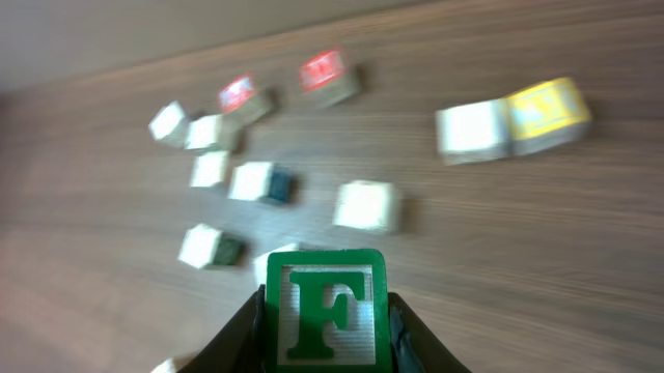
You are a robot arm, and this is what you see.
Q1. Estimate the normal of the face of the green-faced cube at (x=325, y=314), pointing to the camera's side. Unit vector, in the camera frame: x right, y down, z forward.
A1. (-0.02, -0.31, -0.95)

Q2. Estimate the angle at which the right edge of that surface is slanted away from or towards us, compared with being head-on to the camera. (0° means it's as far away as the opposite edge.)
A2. Towards us by 2 degrees.

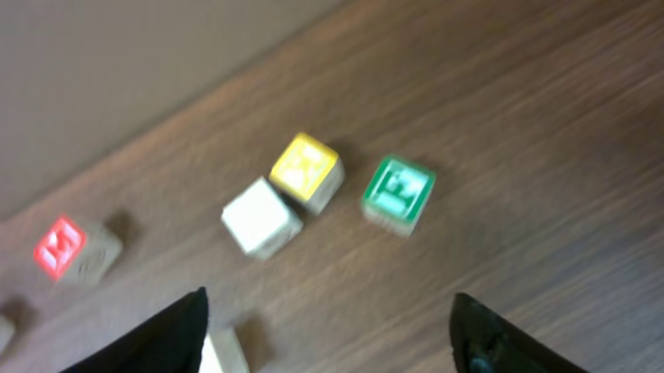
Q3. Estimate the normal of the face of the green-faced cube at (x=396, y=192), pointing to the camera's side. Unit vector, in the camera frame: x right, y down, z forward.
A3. (-0.15, -0.28, -0.95)

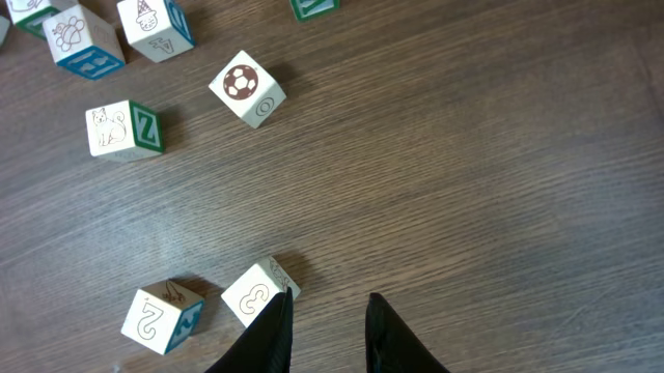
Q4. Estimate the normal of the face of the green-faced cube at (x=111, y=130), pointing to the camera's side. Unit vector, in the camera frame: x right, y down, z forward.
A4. (-0.09, -0.06, -0.99)

